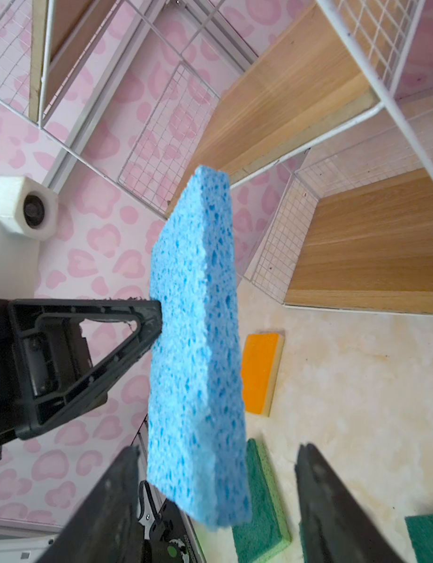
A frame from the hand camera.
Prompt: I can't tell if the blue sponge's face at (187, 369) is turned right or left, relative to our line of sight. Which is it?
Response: left

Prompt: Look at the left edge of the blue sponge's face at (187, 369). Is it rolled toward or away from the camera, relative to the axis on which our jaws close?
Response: away

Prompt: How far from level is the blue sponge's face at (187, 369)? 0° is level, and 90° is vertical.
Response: 21 degrees

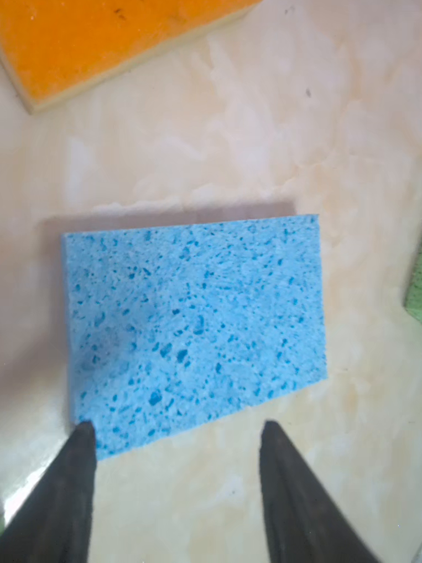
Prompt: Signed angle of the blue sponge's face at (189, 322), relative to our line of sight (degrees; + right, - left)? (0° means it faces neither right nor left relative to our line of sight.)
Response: 29

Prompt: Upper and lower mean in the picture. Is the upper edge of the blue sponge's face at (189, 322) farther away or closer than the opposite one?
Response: closer

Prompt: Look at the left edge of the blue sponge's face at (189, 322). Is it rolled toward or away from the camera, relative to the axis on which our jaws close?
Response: toward

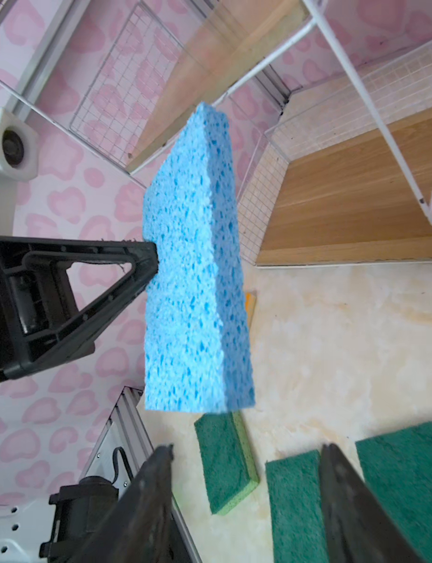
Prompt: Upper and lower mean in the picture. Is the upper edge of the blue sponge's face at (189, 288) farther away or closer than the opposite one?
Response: farther away

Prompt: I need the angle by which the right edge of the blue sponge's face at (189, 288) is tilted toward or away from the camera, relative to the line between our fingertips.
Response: toward by 55 degrees

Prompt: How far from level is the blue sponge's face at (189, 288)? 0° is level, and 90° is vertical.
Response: 19 degrees

